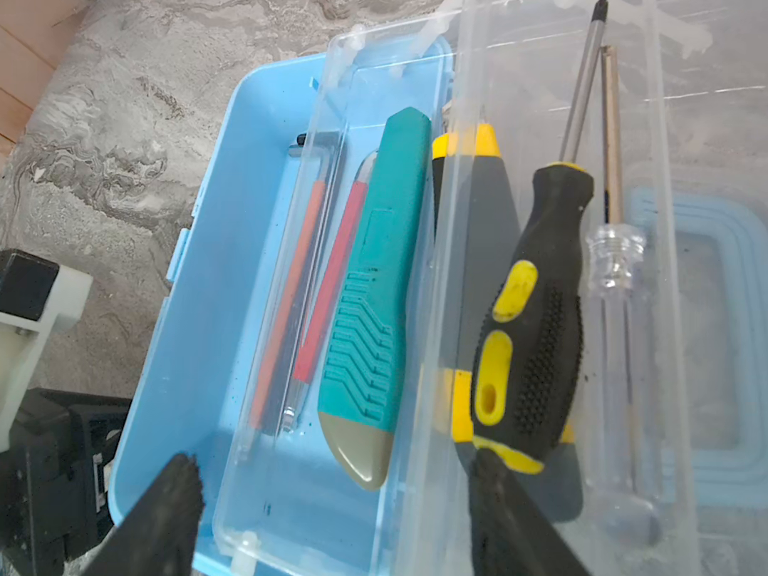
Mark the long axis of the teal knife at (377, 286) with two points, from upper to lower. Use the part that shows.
(413, 108) and (338, 481)
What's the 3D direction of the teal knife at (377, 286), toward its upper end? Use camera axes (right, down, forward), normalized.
x=0.20, y=-0.94, z=0.29
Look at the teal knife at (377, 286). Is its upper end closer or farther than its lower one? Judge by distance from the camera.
Farther.
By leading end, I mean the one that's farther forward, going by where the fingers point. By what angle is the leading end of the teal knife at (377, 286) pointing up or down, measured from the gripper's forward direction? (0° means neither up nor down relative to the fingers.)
39° up.
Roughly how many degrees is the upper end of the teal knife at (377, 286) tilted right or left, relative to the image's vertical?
11° right.
